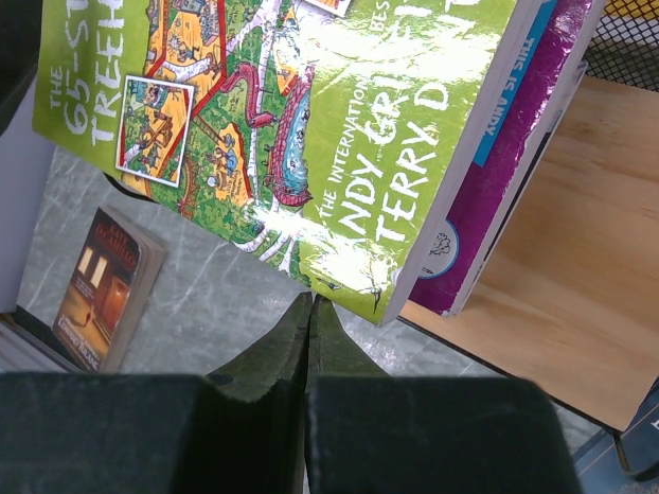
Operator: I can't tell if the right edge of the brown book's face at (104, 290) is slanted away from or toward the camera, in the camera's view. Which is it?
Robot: toward
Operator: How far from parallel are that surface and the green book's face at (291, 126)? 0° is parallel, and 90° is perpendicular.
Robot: 9°
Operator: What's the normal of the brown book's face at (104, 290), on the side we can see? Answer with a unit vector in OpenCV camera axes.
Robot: (-0.50, -0.07, -0.86)
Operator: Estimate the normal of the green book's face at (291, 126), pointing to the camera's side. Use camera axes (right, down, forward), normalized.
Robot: (-0.48, 0.08, -0.87)
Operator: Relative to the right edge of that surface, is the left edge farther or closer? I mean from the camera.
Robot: farther
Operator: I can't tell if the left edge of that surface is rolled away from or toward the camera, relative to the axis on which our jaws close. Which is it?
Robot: away
